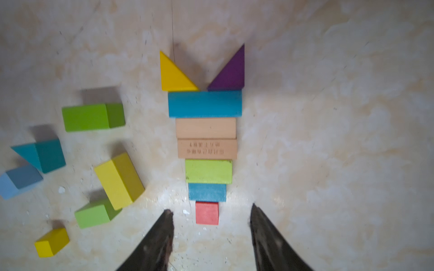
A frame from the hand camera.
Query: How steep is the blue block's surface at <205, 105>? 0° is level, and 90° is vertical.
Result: 1 deg
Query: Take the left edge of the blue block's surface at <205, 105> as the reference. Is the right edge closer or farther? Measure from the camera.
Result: Closer
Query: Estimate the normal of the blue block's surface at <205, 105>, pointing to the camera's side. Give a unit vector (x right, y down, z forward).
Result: (-0.07, 0.18, -0.98)
